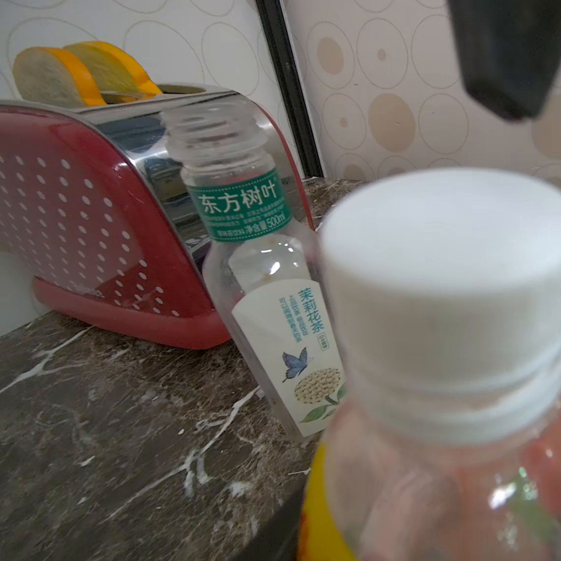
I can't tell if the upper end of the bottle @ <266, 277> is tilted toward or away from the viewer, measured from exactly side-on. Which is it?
toward
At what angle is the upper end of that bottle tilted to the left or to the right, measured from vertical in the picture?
20 deg left
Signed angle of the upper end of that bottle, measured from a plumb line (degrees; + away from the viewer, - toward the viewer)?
7
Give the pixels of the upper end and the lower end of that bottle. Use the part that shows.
<203, 99> and <320, 430>
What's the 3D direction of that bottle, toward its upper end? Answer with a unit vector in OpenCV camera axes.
[-0.28, -0.88, -0.37]
